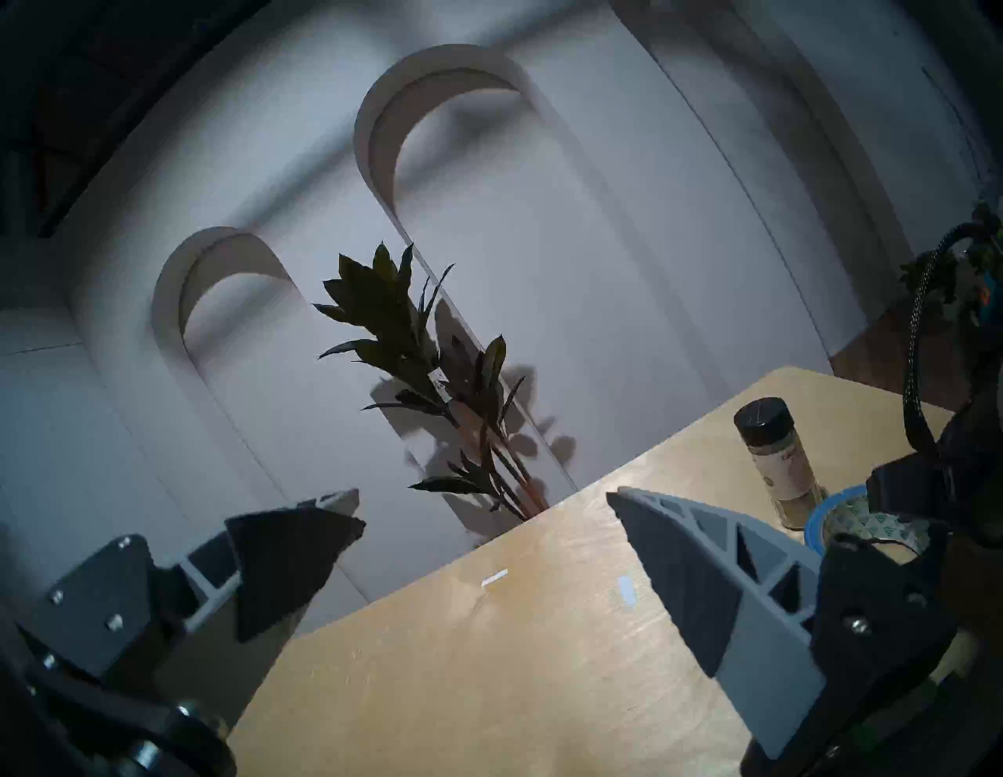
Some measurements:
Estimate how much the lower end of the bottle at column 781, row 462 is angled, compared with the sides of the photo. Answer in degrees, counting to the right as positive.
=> 22
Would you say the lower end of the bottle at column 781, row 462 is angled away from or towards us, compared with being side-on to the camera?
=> away
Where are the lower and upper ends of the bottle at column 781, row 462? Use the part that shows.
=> column 805, row 529 and column 754, row 400
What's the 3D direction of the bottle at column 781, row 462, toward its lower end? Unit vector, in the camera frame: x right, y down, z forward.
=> (0.53, 0.83, 0.14)
